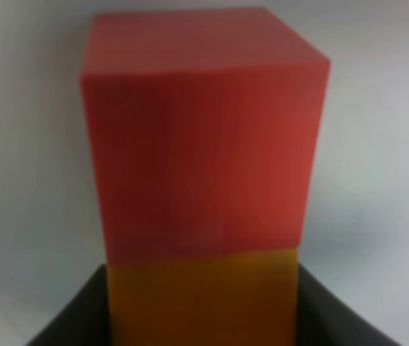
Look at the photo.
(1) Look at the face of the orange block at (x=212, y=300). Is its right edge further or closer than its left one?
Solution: Further.
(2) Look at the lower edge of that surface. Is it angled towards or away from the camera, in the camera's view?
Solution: Away.
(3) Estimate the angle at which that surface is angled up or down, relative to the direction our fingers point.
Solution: 1° down.
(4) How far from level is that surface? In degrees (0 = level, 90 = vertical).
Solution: 10°.
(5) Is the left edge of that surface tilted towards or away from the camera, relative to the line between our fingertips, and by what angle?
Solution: 5° towards.
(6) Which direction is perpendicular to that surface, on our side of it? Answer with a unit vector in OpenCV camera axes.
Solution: x=0.17, y=0.39, z=-0.90
